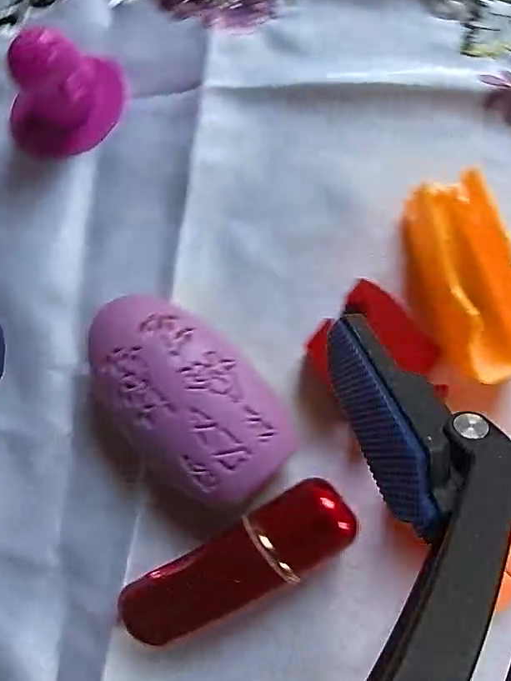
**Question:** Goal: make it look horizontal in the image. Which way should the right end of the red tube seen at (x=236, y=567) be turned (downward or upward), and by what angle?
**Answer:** Turn it 29° down

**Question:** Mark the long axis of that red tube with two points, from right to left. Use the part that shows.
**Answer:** (x=342, y=498) and (x=123, y=622)

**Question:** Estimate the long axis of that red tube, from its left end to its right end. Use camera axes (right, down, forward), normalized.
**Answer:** [0.79, -0.61, 0.00]

